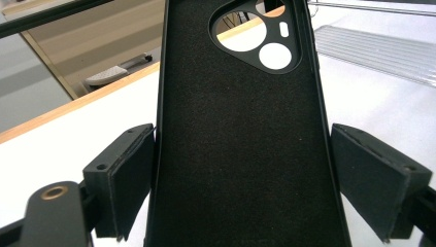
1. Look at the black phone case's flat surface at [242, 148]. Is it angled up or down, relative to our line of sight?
Up.
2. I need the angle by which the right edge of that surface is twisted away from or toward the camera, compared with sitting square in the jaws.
0 degrees.
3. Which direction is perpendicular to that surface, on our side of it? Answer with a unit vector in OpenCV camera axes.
(0.00, -0.27, -0.96)
